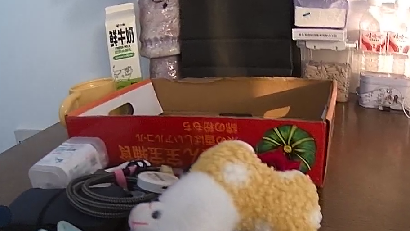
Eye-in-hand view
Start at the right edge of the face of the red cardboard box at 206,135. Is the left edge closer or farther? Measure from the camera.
Farther.
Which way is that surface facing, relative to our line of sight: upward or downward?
Down.
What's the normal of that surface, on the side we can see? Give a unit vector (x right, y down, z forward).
x=-0.37, y=0.31, z=-0.88
